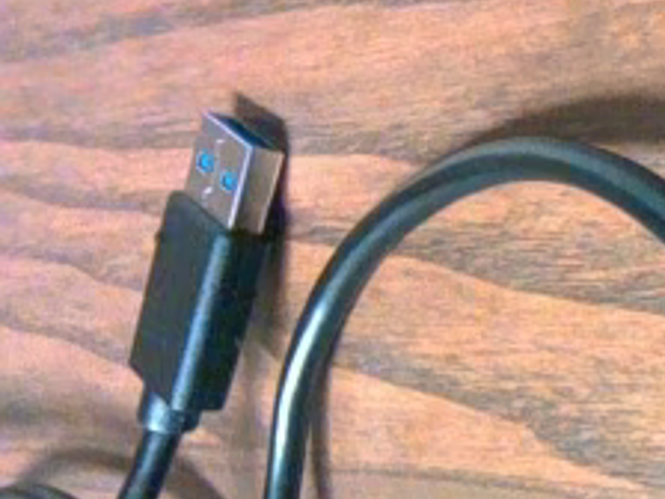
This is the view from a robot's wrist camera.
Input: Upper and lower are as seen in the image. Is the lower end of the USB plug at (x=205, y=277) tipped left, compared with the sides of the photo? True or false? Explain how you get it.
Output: Ends: lower (x=167, y=431); upper (x=243, y=124)
Result: true
